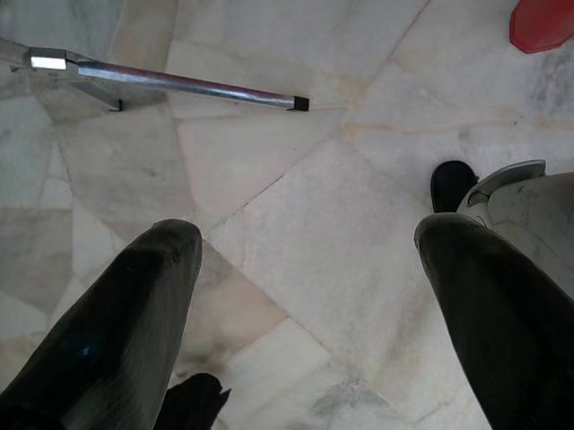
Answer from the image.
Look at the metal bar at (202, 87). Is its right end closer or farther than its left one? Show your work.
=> Ends: right (308, 105); left (77, 67)
Axis, left to right (right, down, forward): [0.78, -0.07, 0.62]
Result: Farther
